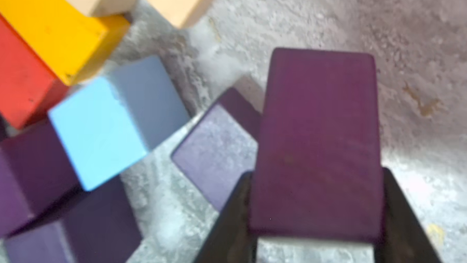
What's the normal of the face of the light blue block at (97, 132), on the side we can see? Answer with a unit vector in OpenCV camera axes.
(-0.36, 0.37, -0.86)
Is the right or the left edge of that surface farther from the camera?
the left edge
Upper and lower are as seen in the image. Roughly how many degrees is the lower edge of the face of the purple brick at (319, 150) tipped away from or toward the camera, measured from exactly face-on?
toward the camera by 13 deg
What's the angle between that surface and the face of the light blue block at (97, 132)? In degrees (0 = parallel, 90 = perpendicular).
39 deg
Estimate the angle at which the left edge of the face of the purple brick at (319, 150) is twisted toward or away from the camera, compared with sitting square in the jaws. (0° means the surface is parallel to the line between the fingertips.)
toward the camera by 1 deg
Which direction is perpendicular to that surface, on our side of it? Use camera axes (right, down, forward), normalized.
(-0.17, -0.27, -0.95)
